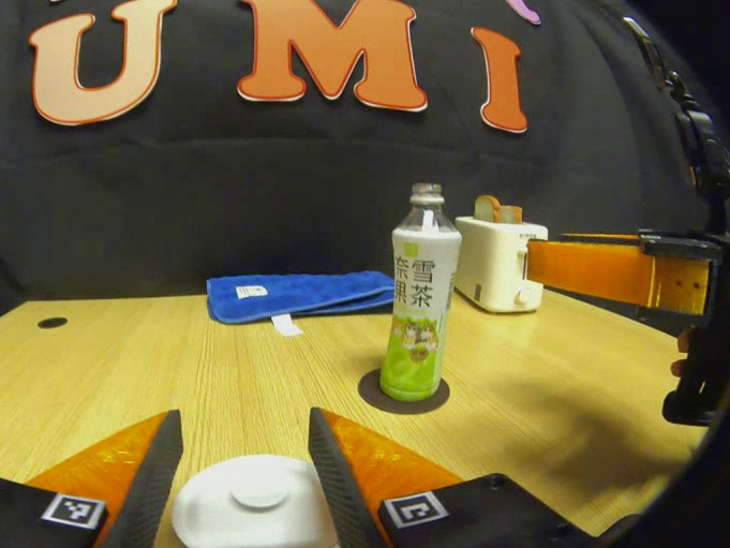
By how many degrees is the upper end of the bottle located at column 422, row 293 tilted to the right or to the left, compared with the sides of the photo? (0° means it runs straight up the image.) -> To the right by 5 deg.
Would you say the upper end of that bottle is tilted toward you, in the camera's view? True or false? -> True.
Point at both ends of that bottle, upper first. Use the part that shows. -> column 425, row 183 and column 404, row 401
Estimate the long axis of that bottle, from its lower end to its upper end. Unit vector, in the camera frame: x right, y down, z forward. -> (0.02, -0.97, -0.24)
